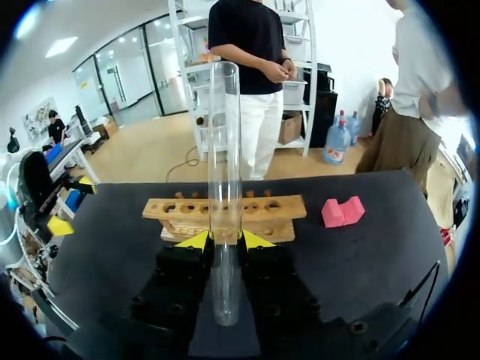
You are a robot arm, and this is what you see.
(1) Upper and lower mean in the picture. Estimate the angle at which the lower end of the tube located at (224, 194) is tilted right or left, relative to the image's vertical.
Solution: 1 degree right
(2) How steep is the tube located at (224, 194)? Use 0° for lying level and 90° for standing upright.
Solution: 41 degrees
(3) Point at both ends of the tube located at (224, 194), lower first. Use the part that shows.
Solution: (228, 325) and (223, 61)
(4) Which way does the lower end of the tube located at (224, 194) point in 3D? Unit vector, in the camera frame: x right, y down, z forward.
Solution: [0.02, 1.00, -0.08]
